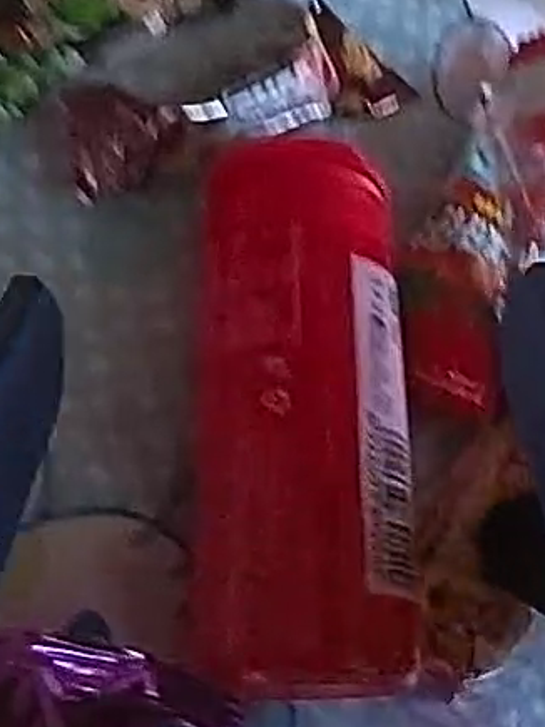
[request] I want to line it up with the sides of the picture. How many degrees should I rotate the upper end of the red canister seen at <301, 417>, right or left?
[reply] Turn it 2° right.
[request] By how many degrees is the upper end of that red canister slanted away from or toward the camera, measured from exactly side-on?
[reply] 22° away.
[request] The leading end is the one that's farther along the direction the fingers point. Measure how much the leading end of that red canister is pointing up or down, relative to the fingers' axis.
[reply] 34° up.
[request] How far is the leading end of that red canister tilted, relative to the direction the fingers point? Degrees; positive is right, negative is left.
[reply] -1
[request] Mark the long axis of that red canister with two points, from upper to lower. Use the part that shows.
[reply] <293, 134> and <309, 697>
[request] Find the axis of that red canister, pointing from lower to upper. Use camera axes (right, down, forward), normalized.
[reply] x=-0.01, y=-0.92, z=0.40
